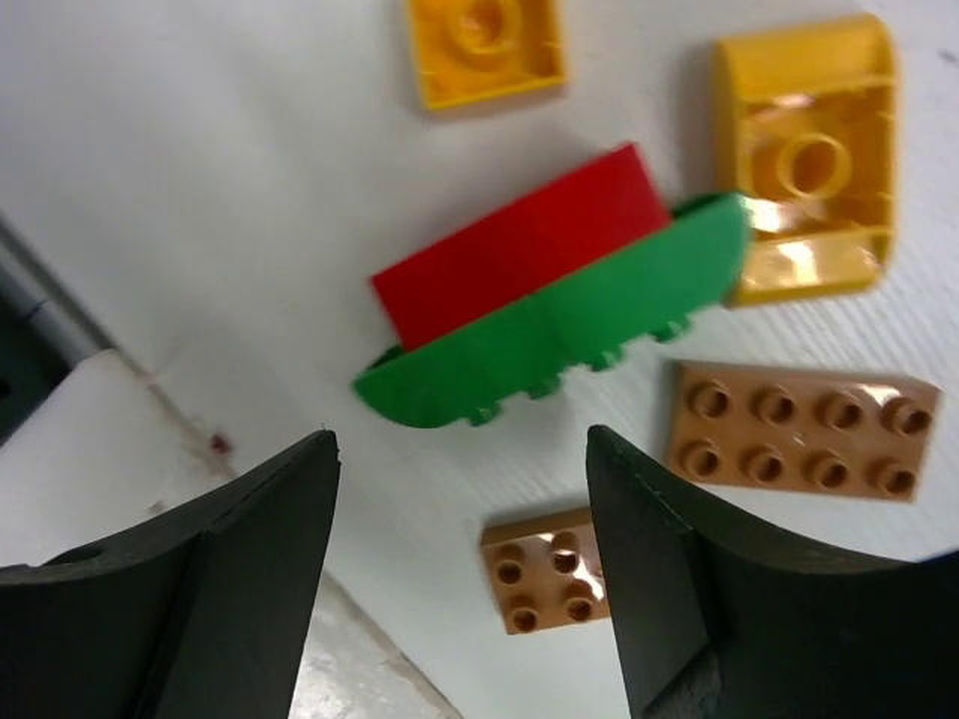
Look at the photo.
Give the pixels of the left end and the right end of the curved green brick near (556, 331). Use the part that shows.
(369, 419) and (760, 236)

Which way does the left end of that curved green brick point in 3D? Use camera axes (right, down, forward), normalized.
(-0.89, 0.42, 0.18)

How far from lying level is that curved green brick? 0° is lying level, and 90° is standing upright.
1 deg.

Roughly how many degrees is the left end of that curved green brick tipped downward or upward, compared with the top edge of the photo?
25 deg downward.

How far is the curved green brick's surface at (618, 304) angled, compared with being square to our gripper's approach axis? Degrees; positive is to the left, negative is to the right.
4

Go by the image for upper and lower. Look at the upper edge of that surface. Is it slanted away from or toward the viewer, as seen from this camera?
Toward the viewer.

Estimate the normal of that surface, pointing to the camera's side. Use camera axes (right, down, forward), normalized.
(-0.06, 0.25, -0.97)

